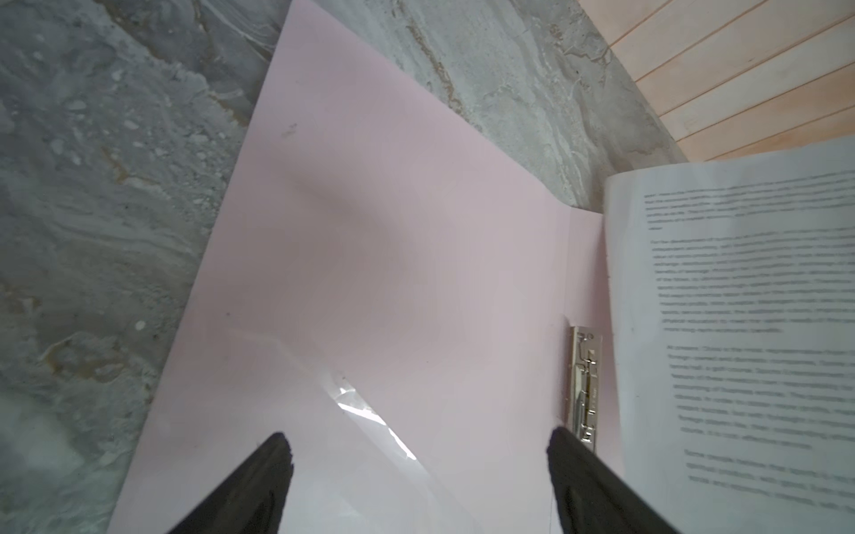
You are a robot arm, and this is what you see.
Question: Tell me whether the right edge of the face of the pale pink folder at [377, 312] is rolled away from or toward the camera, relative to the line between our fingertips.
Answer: Away

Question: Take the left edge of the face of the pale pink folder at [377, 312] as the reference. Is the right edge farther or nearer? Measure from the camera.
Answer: Farther

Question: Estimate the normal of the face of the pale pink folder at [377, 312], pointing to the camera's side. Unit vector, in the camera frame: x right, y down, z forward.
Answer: [0.54, -0.13, -0.83]

